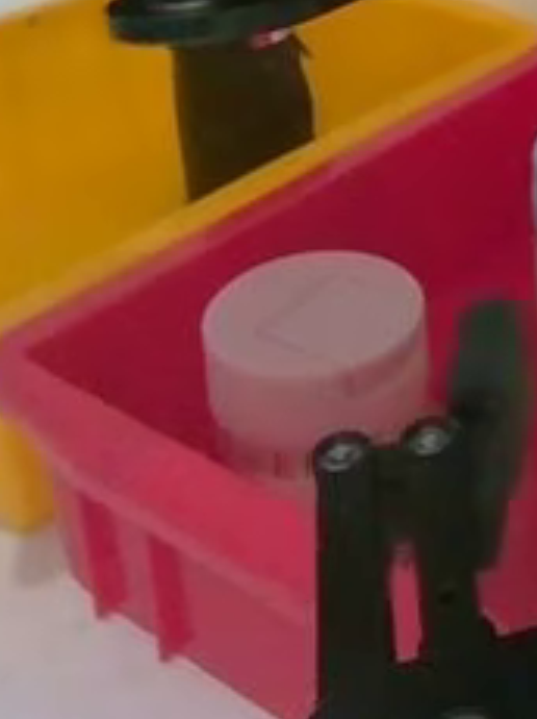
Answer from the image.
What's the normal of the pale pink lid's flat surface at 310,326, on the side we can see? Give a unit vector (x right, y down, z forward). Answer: x=-0.13, y=-0.78, z=-0.62
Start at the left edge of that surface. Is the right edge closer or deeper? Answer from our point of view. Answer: Closer
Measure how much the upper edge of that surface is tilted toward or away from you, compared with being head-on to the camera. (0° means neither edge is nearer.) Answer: Away from me by 53°
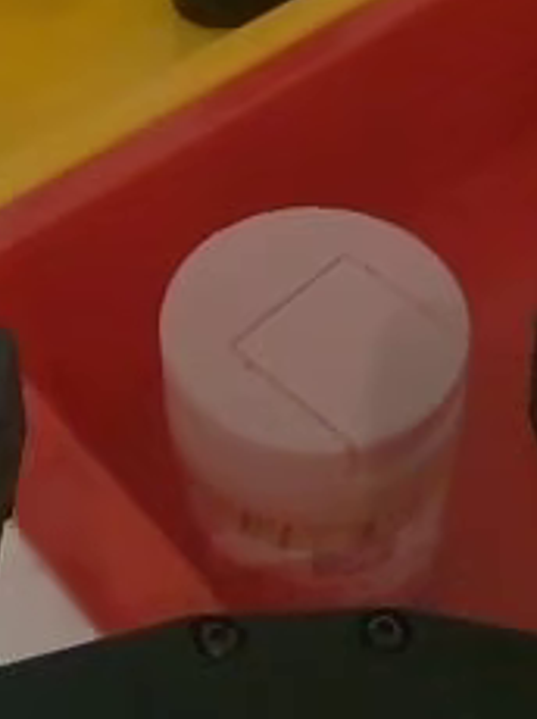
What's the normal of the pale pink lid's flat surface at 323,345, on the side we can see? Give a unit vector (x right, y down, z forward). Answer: x=-0.04, y=-0.57, z=-0.82
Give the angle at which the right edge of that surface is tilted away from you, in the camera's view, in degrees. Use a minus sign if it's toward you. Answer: 0
